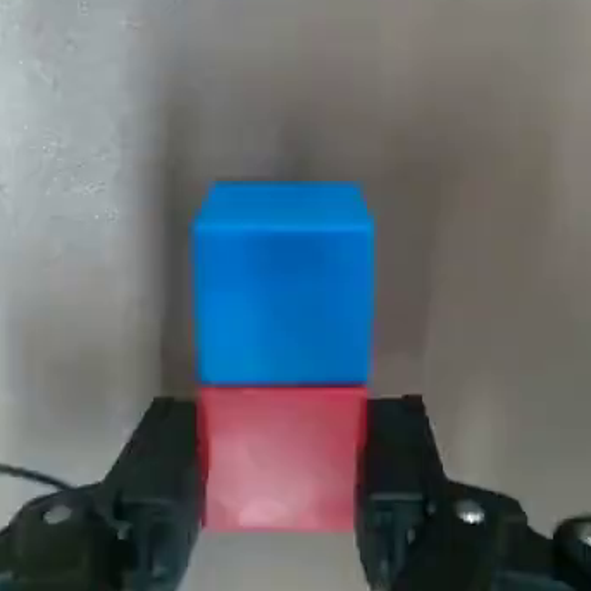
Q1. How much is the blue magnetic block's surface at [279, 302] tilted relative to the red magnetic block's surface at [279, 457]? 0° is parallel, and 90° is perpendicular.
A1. 3°

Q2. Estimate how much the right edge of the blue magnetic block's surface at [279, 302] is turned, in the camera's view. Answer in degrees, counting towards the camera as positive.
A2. 0

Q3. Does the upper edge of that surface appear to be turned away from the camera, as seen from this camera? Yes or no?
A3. no

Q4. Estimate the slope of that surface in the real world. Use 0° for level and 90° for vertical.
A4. 6°

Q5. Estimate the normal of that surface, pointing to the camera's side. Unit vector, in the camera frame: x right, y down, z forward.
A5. [0.01, 0.29, -0.96]

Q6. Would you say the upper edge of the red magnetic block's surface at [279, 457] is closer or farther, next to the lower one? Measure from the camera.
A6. closer

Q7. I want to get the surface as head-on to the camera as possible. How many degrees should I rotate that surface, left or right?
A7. turn it 3° right

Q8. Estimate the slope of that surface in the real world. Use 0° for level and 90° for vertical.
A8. 8°

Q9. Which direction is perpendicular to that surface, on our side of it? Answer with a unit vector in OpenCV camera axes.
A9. [-0.03, 0.29, -0.96]

